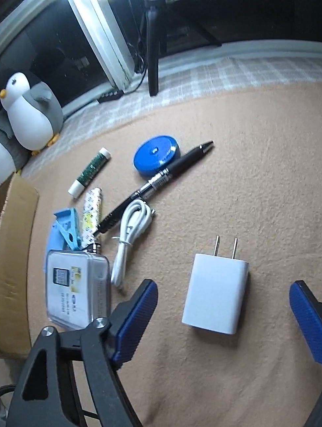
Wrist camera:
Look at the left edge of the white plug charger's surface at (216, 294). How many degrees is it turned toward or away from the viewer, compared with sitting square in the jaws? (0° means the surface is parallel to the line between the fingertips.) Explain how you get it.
Normal (right, down, forward): x=-0.41, y=-0.42, z=-0.81
Line between the fingertips: x=0.95, y=-0.01, z=-0.30
Result: Away from the viewer by 9°.

